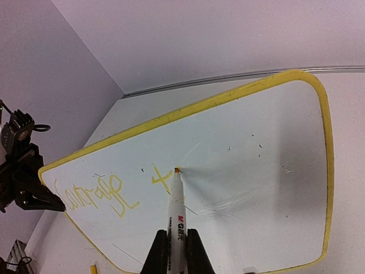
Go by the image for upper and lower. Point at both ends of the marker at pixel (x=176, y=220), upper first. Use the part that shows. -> (x=177, y=168) and (x=176, y=273)
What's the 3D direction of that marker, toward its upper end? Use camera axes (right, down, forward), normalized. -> (-0.02, -0.36, 0.93)
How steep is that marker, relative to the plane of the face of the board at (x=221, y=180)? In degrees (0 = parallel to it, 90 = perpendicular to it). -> 74 degrees
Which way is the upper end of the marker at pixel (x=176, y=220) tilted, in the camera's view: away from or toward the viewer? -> Away
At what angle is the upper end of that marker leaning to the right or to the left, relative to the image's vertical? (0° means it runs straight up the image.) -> 0 degrees
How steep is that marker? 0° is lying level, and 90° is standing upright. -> 20 degrees
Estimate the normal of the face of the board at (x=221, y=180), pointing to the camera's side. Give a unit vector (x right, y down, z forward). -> (-0.24, 0.41, -0.88)
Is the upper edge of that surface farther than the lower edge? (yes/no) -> No
